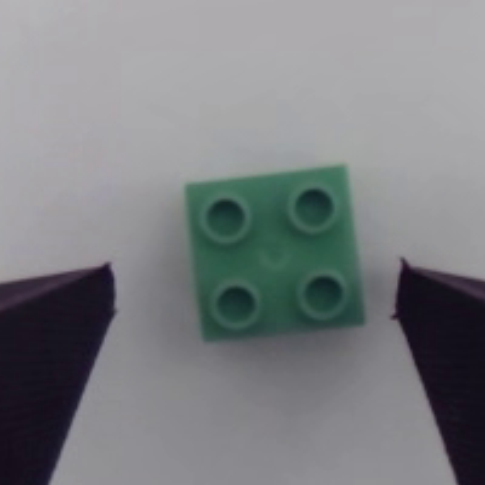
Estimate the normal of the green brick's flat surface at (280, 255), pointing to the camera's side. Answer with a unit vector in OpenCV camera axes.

x=-0.08, y=0.09, z=-0.99

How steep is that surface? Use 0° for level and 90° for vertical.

1°.

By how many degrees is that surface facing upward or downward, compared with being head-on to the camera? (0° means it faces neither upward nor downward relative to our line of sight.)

Down by 7°.

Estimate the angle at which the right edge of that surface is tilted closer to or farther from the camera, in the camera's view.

Closer by 1°.

